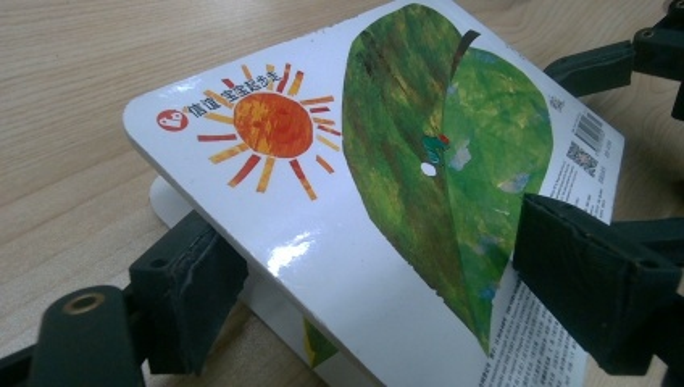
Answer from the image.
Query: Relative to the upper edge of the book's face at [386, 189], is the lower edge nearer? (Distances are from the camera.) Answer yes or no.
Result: yes
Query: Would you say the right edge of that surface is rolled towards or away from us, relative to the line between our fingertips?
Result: away
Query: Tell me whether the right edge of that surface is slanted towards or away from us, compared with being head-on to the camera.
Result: away
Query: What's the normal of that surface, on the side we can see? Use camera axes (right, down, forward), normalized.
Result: (0.34, -0.45, -0.82)
